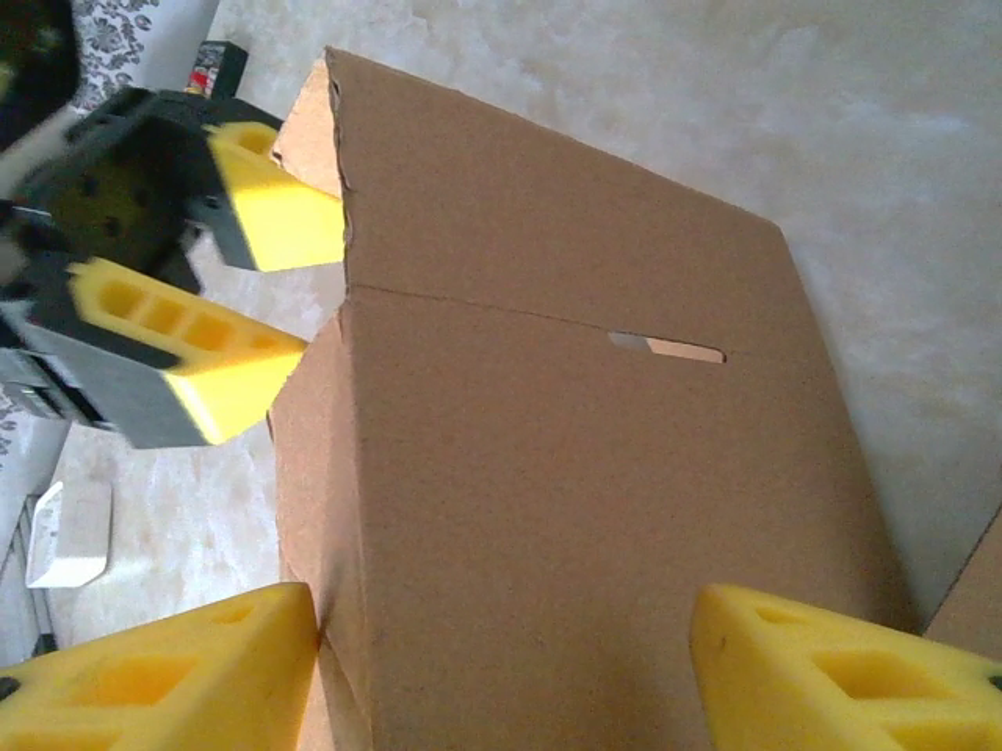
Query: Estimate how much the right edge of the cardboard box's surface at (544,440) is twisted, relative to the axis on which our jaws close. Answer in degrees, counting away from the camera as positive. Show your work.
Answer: Normal (right, down, forward): [0.57, -0.36, -0.74]
Line between the fingertips: [1.00, 0.00, 0.00]
Result: 35
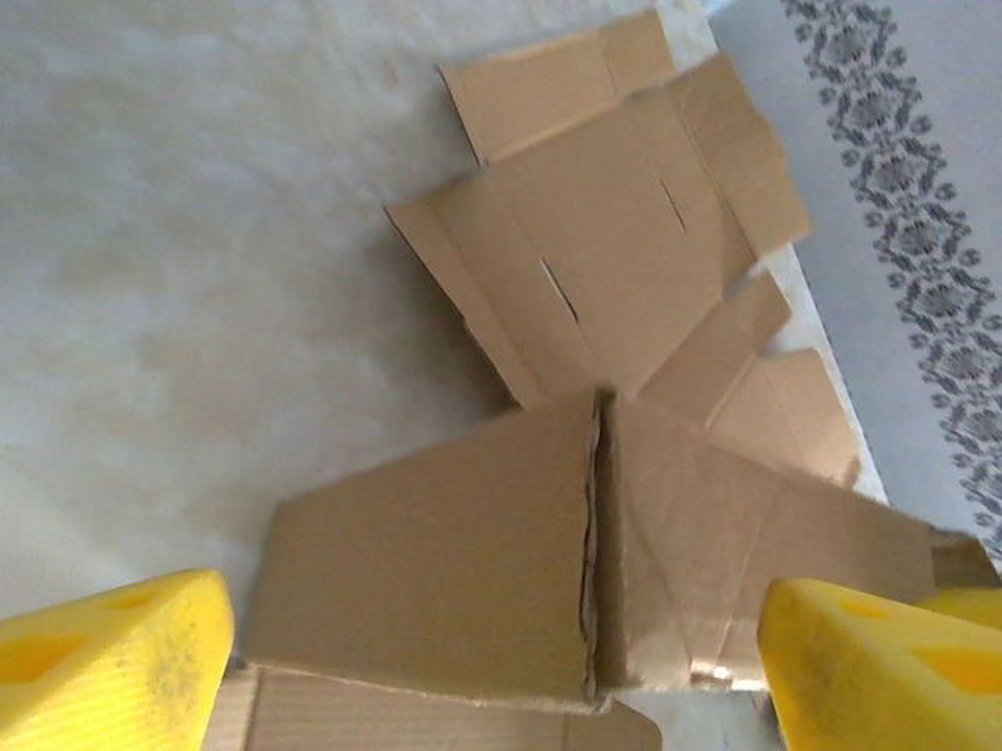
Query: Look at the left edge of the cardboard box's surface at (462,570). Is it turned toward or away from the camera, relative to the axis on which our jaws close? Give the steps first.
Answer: Normal (right, down, forward): [-0.73, -0.38, -0.57]
Line between the fingertips: [1.00, 0.01, 0.01]
Result: away
